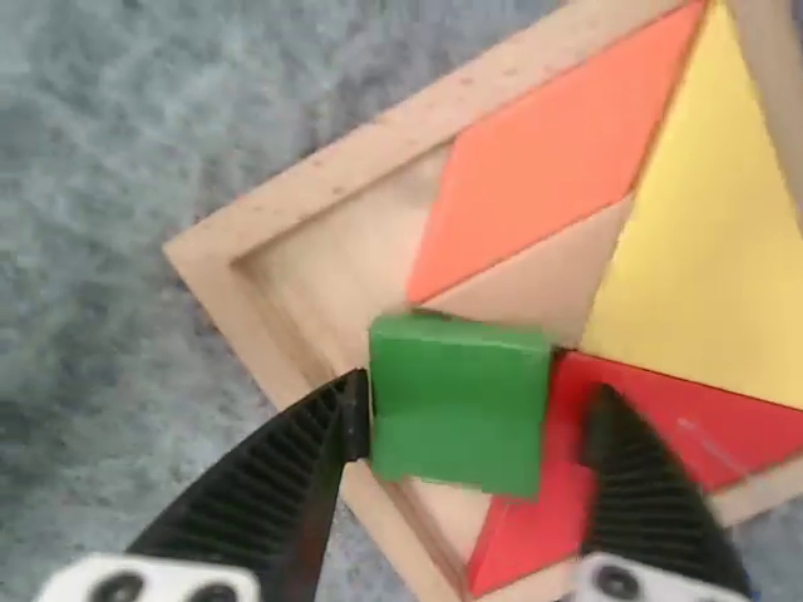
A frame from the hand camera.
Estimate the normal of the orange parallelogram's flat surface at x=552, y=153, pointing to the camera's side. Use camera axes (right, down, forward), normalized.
[-0.03, 0.34, -0.94]
